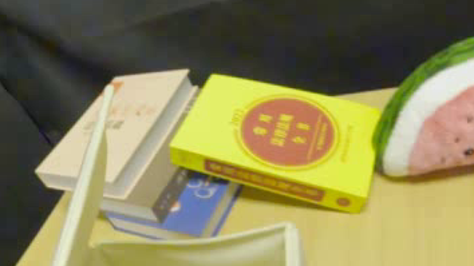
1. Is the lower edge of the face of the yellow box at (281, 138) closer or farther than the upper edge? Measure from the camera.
closer
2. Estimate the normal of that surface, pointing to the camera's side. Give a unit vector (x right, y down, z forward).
[0.01, -0.67, -0.74]
